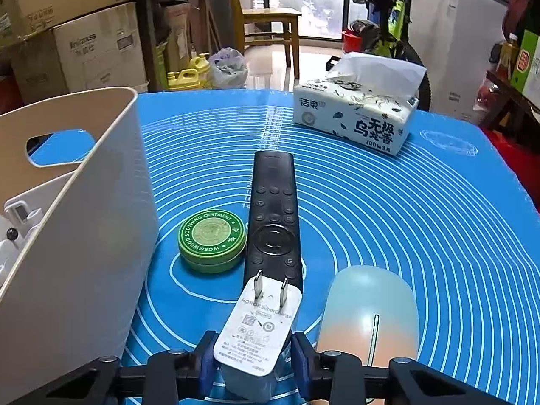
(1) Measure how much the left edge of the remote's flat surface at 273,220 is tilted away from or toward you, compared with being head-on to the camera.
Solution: toward me by 4°
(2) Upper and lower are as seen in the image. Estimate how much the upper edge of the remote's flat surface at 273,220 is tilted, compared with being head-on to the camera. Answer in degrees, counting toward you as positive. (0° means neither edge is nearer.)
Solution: -46
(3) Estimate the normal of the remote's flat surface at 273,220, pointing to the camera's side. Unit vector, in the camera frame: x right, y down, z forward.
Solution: (0.04, -0.75, -0.66)
